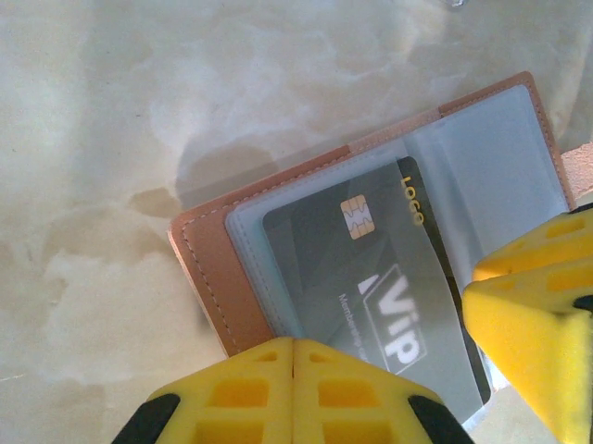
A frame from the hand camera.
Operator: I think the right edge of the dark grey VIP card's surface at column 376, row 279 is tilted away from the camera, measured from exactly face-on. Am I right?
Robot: yep
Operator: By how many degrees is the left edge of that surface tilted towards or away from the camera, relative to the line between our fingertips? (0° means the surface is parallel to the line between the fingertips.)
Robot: towards by 24 degrees
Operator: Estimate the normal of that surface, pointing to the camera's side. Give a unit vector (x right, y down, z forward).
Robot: (0.42, -0.07, -0.90)
